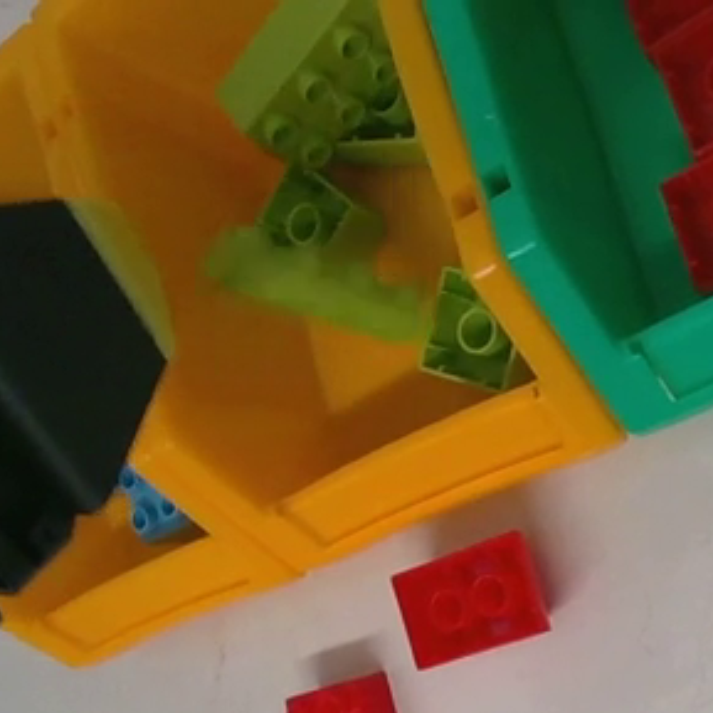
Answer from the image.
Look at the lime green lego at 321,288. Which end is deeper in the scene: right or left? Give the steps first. Ends: right 426,321; left 210,253
Axis, left to right (right, down, forward): [0.92, 0.28, -0.27]
Result: left
